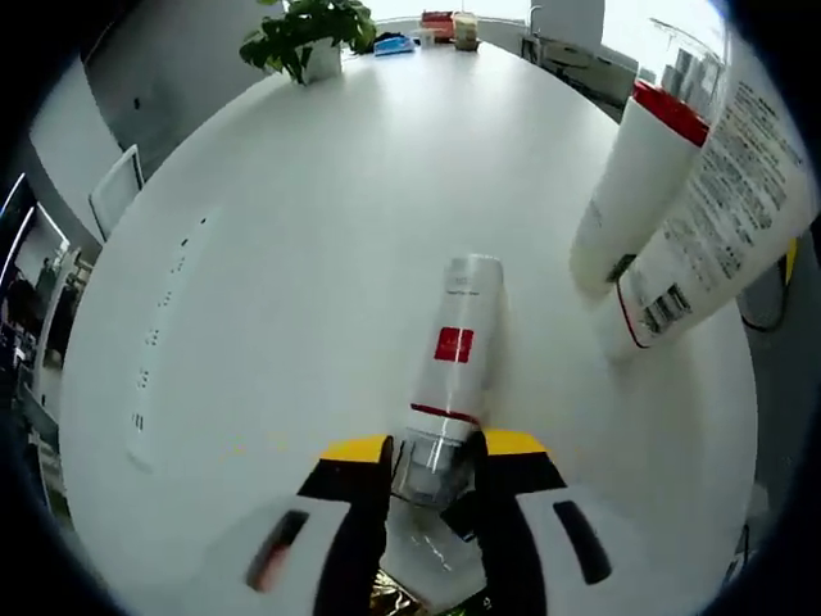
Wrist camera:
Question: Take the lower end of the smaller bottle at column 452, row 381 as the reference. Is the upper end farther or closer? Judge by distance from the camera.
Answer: Farther.

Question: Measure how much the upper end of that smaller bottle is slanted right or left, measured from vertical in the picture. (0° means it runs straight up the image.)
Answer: Right by 14°.

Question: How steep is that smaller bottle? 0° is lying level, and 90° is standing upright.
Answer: 2°.

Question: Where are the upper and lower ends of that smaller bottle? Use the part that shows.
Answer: column 479, row 254 and column 417, row 503

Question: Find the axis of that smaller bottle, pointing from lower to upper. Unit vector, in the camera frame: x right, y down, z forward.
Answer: (0.28, -0.85, 0.44)

